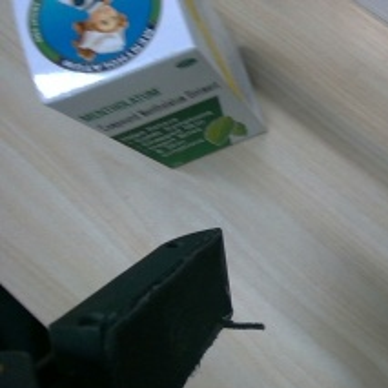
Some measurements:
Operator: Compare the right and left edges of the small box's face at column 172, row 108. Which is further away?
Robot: Right.
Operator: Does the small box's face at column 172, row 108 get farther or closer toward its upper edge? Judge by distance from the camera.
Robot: Closer.
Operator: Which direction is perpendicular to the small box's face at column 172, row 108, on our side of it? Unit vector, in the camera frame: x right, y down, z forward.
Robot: [0.28, 0.89, -0.37]
